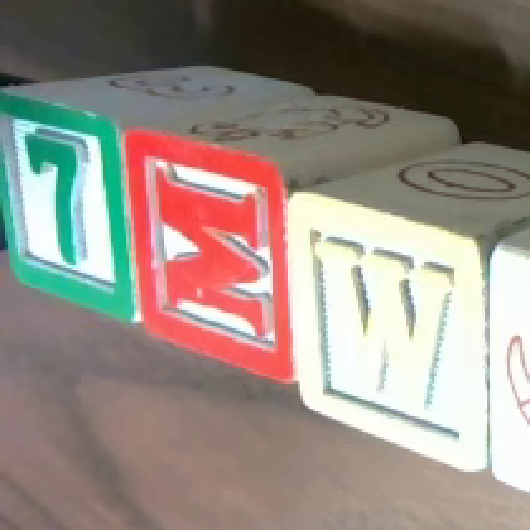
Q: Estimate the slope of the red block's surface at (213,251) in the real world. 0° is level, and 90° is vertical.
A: 1°
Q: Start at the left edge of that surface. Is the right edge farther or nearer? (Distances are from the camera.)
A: nearer
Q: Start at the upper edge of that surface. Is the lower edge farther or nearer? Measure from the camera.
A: farther
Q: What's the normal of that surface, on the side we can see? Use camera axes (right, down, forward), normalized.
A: x=-0.79, y=0.28, z=-0.54
